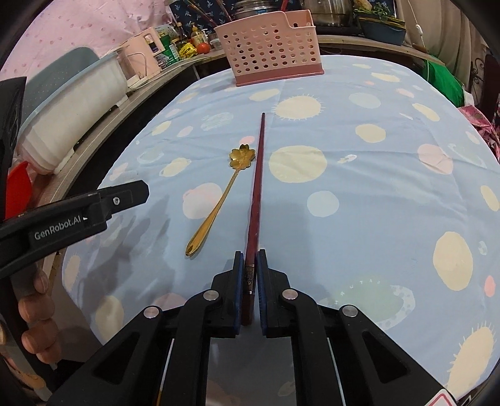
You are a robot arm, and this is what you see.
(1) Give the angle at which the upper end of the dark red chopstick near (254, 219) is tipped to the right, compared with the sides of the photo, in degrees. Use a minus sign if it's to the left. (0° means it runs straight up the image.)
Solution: 5
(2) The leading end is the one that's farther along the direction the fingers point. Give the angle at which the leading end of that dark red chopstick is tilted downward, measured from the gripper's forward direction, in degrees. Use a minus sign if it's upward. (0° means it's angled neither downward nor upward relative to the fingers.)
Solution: -40
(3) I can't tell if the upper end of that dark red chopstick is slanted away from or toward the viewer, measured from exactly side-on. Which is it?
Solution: away from the viewer
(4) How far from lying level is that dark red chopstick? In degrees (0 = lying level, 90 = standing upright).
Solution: 1 deg
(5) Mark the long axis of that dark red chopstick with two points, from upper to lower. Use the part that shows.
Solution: (263, 112) and (245, 325)
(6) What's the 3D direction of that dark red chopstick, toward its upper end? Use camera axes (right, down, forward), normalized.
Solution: (0.08, -0.80, 0.60)
